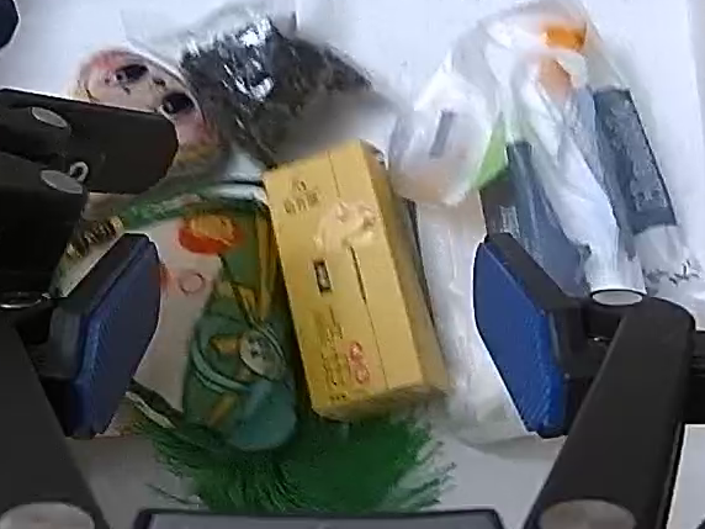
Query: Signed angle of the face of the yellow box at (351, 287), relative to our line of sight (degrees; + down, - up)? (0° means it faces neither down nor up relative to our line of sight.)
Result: -15
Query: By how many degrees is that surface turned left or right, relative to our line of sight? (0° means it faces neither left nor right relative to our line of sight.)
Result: 13° left
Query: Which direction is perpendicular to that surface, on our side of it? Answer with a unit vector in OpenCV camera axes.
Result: (-0.21, -0.28, -0.94)
